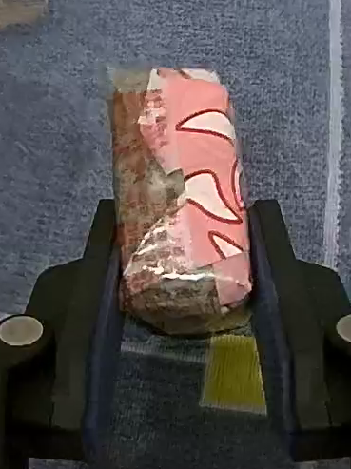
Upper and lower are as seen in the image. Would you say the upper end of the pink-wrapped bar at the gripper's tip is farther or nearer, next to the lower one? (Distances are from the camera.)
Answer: farther
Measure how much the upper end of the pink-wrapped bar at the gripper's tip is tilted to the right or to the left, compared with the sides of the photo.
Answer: to the left by 6°
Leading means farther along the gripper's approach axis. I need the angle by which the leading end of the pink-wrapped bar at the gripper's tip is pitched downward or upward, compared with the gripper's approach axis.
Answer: upward by 43°
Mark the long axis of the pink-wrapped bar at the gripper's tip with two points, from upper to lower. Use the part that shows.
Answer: x=166, y=64 and x=194, y=337
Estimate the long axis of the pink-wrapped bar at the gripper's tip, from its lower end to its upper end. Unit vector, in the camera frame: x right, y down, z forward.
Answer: (-0.09, -0.96, 0.28)
